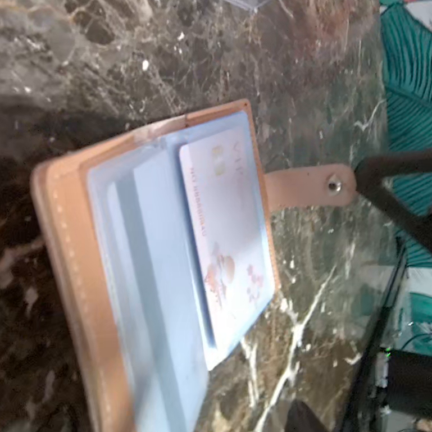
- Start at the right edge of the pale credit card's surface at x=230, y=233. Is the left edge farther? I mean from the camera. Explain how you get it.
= Normal (right, down, forward): (0.85, -0.03, -0.52)
Result: No.
